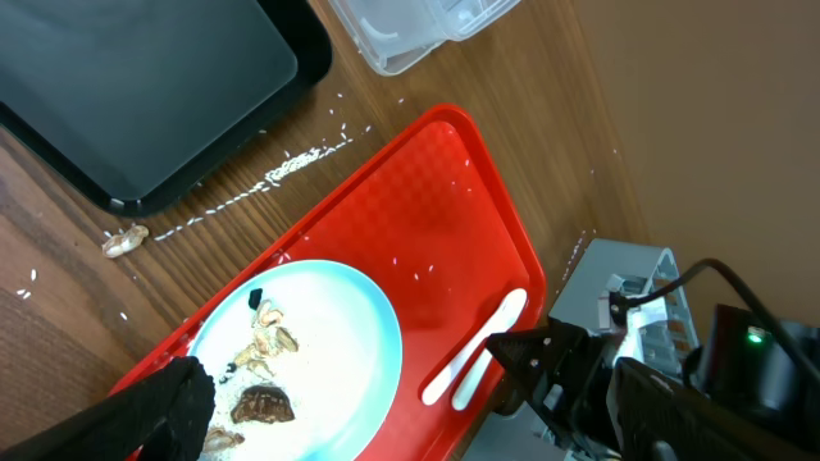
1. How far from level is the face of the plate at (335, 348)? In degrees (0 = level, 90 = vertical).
0 deg
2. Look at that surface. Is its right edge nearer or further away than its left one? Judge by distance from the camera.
Further away
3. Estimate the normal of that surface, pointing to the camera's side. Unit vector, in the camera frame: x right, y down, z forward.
[0.62, 0.04, -0.78]
